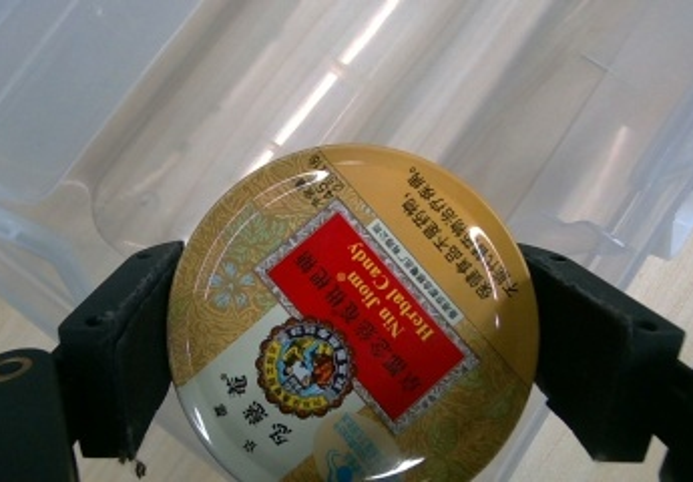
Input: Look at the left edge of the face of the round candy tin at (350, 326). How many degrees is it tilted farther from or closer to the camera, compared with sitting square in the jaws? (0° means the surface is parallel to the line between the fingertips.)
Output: 0°
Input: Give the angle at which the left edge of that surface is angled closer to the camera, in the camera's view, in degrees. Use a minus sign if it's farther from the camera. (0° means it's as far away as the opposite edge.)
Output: 5
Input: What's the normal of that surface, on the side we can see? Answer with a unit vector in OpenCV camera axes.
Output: x=0.09, y=-0.06, z=-0.99
